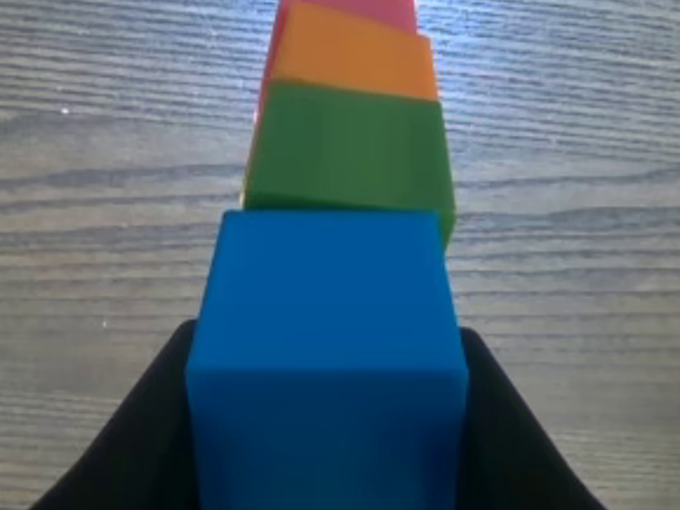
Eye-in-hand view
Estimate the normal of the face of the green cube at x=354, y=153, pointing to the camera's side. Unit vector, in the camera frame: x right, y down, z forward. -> [0.19, -0.57, -0.80]
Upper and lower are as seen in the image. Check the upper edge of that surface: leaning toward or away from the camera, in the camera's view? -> away from the camera
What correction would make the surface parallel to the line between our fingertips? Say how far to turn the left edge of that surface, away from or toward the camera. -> turn it 10 degrees away from the camera
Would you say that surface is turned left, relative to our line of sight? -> no
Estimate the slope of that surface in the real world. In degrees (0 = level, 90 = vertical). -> 77 degrees
